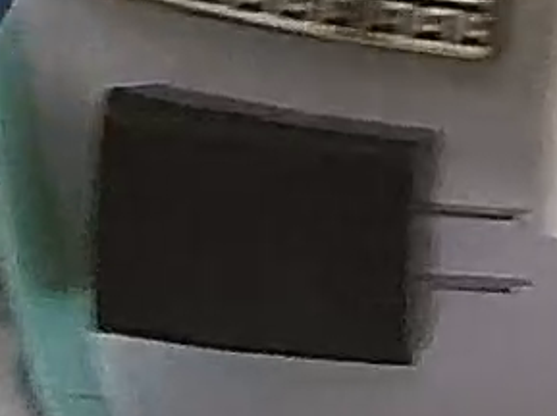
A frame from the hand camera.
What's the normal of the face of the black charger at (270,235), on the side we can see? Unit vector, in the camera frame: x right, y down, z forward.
x=-0.24, y=0.16, z=-0.96
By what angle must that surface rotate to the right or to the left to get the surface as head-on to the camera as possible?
Turn it 14 deg to the right.
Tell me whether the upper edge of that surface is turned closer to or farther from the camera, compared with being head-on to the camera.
Closer to the camera.
